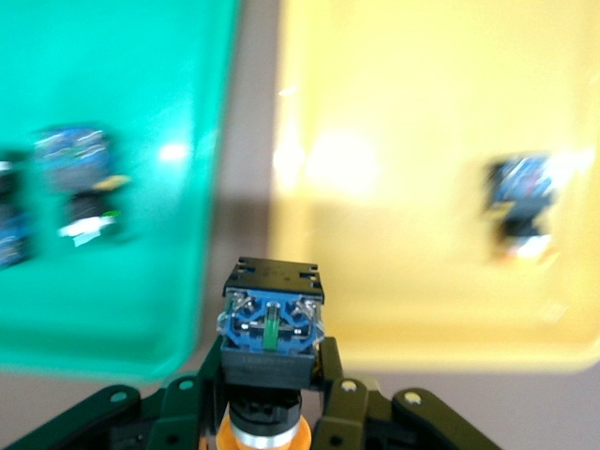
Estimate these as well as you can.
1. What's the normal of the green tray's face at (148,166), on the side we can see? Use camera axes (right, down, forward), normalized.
[0.08, 0.11, -0.99]
